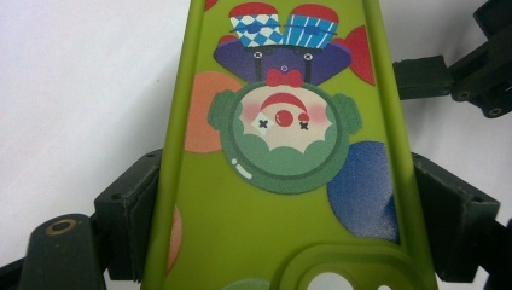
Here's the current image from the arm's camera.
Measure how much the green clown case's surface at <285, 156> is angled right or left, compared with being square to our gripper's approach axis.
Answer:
2 degrees left.
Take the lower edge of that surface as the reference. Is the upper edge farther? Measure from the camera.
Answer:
Yes.
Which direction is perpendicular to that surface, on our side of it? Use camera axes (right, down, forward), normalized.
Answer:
(-0.02, -0.34, -0.94)
